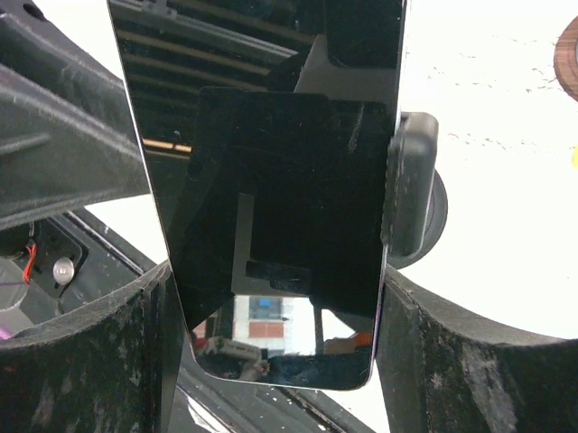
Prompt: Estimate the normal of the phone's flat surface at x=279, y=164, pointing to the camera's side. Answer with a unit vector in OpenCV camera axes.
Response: [-0.11, 0.52, -0.85]

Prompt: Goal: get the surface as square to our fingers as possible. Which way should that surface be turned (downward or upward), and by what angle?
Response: Turn it downward by 18 degrees

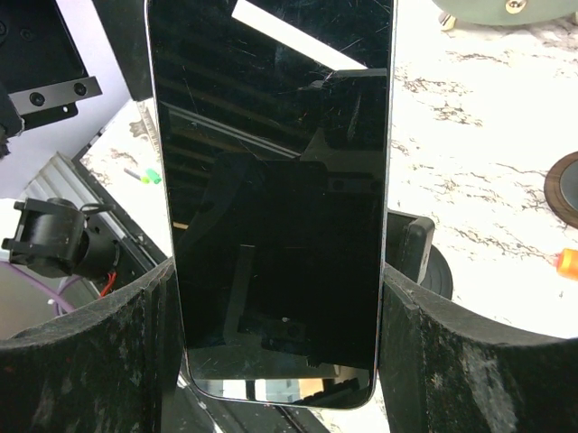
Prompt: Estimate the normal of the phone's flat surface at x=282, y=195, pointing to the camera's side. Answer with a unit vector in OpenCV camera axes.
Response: [-0.10, 0.30, -0.95]

